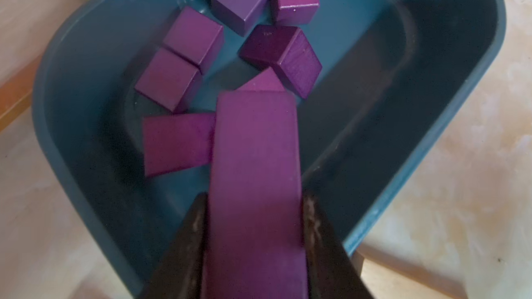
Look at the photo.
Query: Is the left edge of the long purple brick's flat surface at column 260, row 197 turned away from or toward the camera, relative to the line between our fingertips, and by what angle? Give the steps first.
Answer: Normal (right, down, forward): x=0.03, y=-0.14, z=-0.99
Line between the fingertips: x=1.00, y=-0.01, z=0.05
Result: Away from the camera by 1°.
